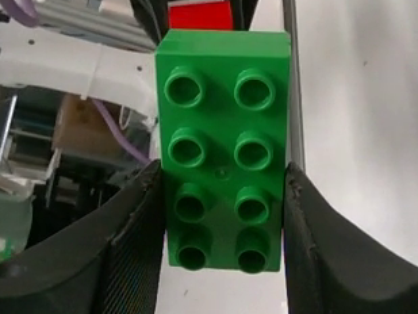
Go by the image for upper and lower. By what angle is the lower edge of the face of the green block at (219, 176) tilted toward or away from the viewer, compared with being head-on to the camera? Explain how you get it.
Normal (right, down, forward): [-0.09, 0.49, -0.86]
Result: Away by 32 deg
